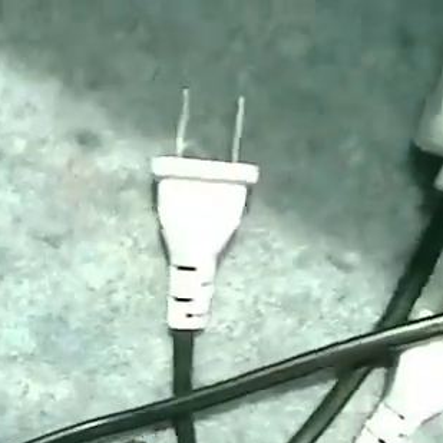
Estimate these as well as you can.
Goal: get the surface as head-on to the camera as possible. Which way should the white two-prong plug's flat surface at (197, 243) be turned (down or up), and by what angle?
turn it 1 deg down

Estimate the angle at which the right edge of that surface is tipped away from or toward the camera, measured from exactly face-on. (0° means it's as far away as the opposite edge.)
1 deg away

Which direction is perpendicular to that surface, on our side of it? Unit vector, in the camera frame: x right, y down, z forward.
x=0.05, y=-0.04, z=-1.00

